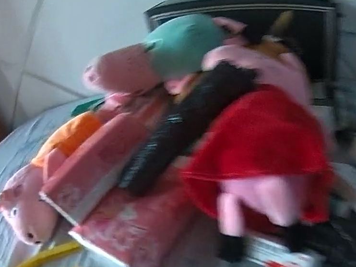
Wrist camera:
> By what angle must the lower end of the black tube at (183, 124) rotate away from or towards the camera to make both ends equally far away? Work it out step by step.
Ends: lower (126, 192); upper (244, 62)
Axis, upper to lower (right, down, forward): x=-0.64, y=0.75, z=0.14
Result: turn it 7° towards the camera
